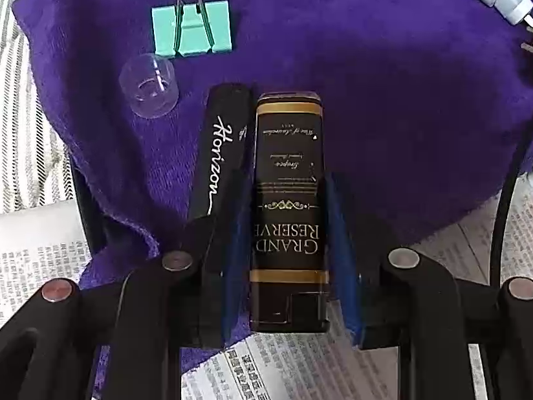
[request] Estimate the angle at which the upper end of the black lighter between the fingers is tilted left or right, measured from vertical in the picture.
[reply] Right by 1°.
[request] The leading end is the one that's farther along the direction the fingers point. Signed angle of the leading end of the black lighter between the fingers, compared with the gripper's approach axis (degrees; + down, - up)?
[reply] -43
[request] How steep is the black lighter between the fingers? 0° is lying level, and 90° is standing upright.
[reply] 1°.
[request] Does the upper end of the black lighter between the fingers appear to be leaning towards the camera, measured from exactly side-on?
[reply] No.
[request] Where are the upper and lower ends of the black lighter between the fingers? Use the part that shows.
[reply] (292, 92) and (287, 332)
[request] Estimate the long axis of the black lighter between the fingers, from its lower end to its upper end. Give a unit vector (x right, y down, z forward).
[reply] x=0.04, y=-0.96, z=0.26
